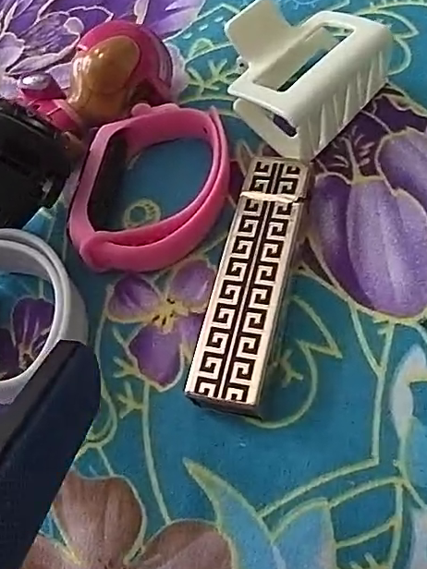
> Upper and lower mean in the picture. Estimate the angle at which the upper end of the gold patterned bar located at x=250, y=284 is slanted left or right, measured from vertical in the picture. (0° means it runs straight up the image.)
14 degrees right.
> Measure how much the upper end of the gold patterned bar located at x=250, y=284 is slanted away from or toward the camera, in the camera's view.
24 degrees away.
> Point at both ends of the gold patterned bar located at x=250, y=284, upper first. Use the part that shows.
x=282, y=158 and x=220, y=410
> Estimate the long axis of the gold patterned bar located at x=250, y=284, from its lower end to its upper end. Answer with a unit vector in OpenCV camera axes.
(0.25, -0.89, 0.37)
